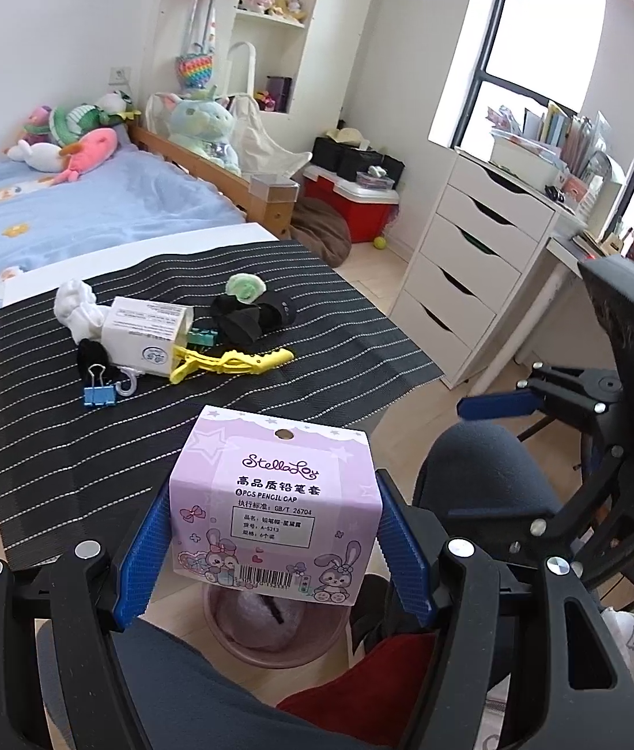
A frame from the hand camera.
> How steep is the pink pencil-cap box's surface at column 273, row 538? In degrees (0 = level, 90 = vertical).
51 degrees
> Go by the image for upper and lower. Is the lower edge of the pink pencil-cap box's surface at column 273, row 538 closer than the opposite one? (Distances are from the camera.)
no
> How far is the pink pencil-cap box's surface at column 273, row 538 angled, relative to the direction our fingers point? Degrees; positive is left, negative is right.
5
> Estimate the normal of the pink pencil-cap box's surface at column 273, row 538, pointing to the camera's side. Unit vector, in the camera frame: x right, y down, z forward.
[0.05, 0.11, -0.99]
